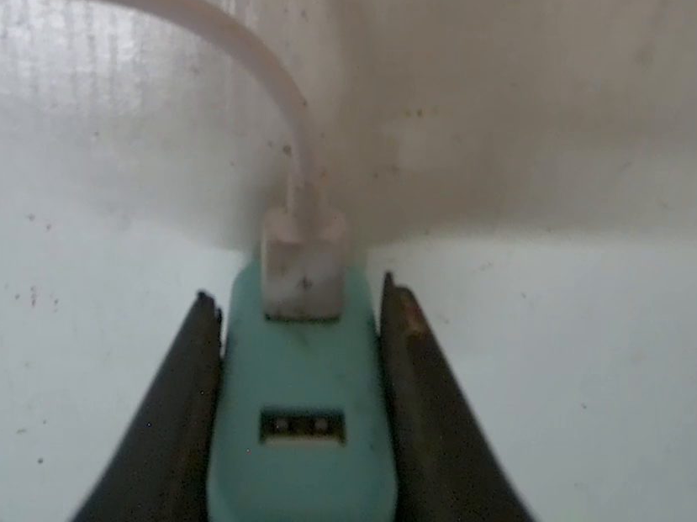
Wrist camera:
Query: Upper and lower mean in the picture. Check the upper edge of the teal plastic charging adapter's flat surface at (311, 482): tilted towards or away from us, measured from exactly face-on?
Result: away
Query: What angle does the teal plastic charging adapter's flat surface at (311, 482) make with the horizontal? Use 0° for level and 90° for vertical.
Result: 89 degrees
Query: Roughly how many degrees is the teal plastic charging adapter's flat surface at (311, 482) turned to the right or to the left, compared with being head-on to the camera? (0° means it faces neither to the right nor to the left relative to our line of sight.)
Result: right by 4 degrees
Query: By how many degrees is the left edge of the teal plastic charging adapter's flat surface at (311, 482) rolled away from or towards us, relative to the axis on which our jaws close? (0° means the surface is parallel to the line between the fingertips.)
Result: towards by 3 degrees
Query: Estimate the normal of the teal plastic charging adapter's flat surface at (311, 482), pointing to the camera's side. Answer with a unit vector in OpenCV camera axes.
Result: [0.10, -0.69, -0.72]
